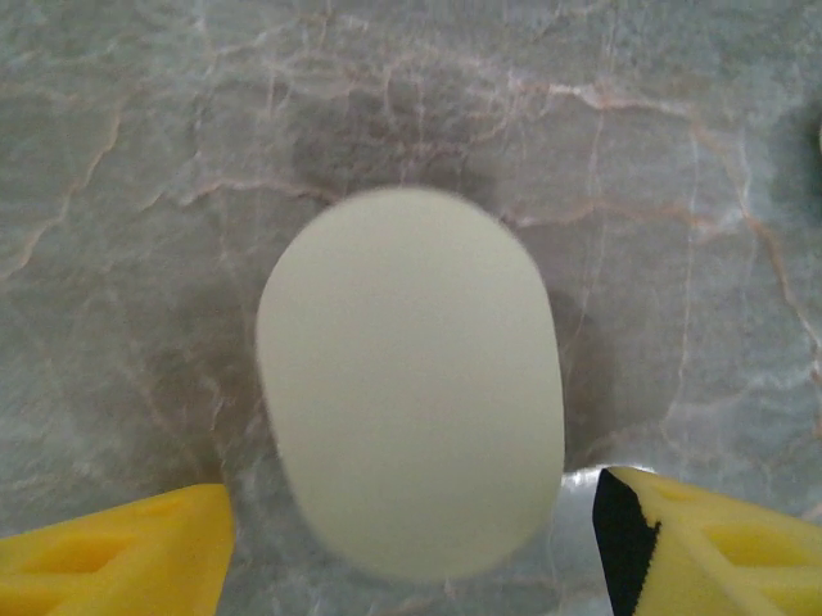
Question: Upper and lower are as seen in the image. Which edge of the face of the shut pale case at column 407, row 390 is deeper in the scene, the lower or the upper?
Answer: Lower

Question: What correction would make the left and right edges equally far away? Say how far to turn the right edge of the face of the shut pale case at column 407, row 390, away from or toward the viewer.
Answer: Turn it toward the viewer by 3°

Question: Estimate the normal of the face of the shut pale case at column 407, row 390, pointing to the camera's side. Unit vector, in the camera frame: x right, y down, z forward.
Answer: [0.06, 0.23, -0.97]

